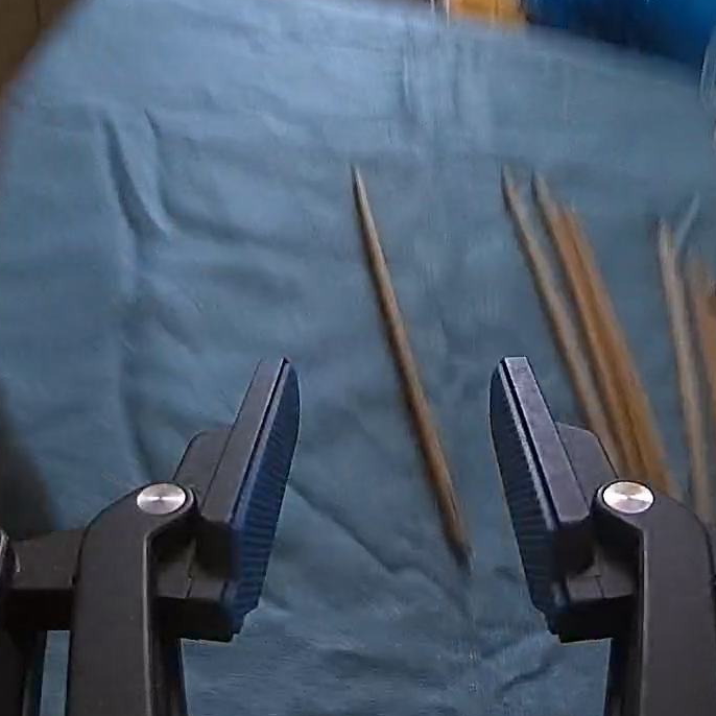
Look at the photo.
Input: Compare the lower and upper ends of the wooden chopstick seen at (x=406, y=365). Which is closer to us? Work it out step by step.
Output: Ends: upper (x=351, y=169); lower (x=463, y=560)
Axis, lower to upper (right, down, forward): [-0.20, -0.85, 0.49]
Result: The lower end
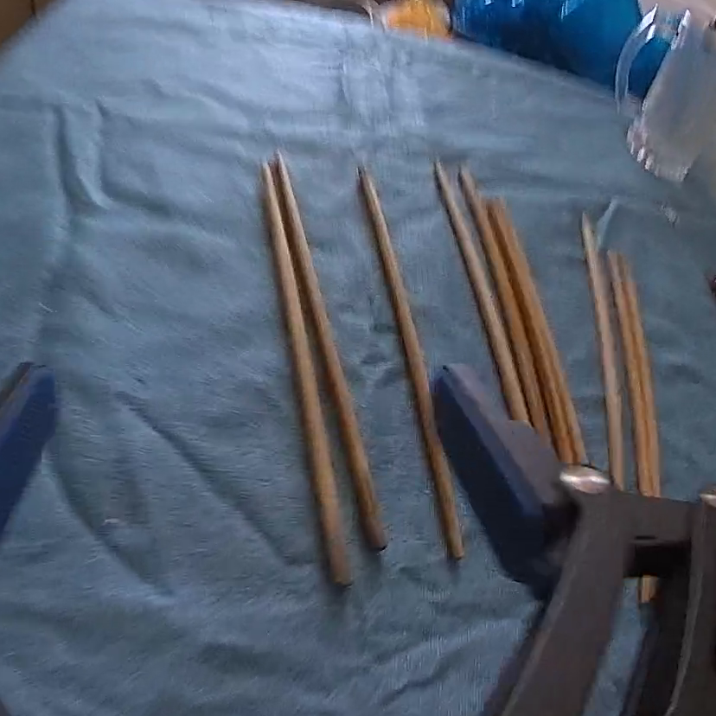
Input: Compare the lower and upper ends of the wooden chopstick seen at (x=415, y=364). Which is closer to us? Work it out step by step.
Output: Ends: upper (x=361, y=167); lower (x=454, y=560)
Axis, lower to upper (right, down, forward): [-0.17, -0.88, 0.45]
Result: The lower end
